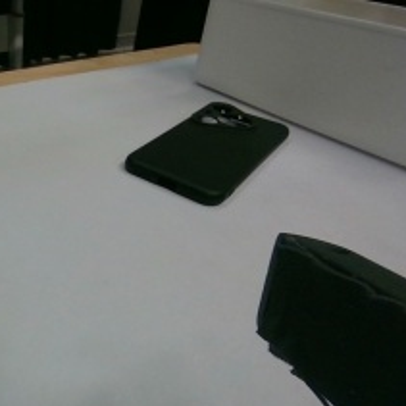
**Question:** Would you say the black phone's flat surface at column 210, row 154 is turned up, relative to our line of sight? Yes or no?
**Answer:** yes

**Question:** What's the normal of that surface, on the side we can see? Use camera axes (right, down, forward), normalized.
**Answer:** x=0.28, y=-0.80, z=-0.52

